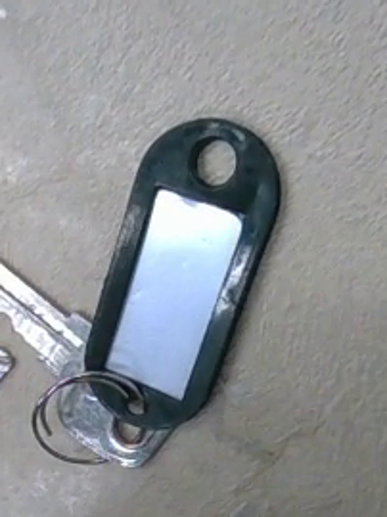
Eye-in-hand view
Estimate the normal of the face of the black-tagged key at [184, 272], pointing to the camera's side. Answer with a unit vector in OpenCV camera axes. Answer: [-0.33, 0.06, -0.94]
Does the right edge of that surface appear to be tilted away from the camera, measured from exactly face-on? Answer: No.
